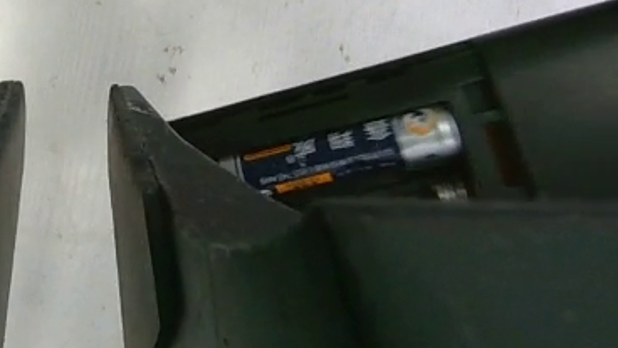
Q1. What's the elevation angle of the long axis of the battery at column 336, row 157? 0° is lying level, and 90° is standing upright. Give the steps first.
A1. Ends: left column 225, row 181; right column 458, row 129
Axis, right to left (right, down, forward): (-0.96, 0.24, 0.17)
Up: (0.49, 0.05, -0.87)
Result: 37 deg

